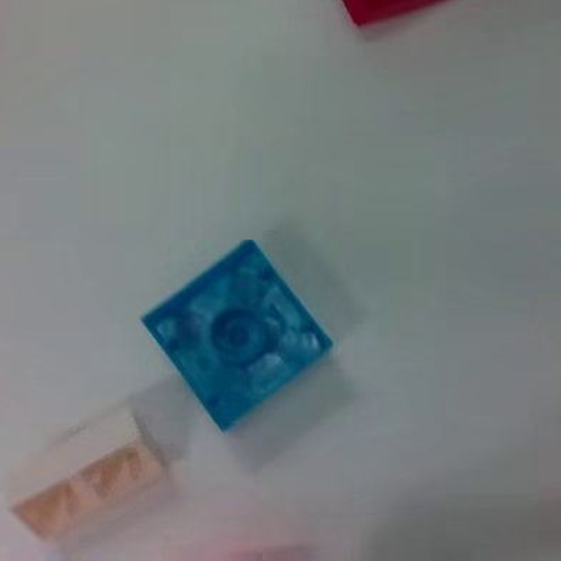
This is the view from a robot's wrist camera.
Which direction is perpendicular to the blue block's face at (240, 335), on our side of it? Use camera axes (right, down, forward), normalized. x=-0.03, y=-0.20, z=-0.98
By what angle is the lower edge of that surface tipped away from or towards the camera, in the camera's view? towards the camera by 8°
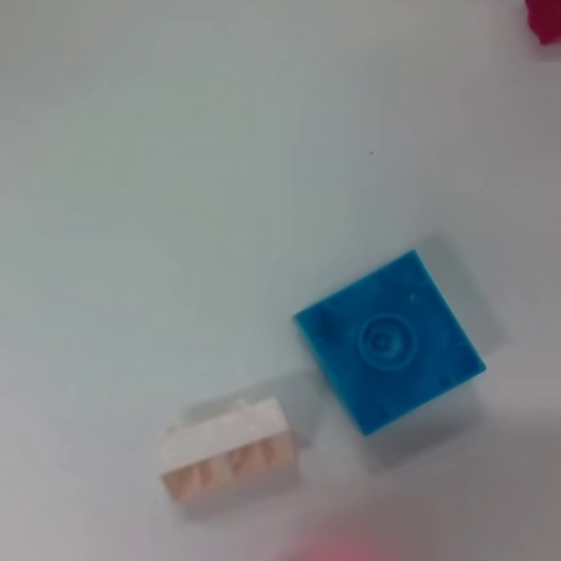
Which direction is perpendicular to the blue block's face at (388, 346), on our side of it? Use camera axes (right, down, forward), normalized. x=0.12, y=-0.11, z=-0.99
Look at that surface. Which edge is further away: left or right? the right edge
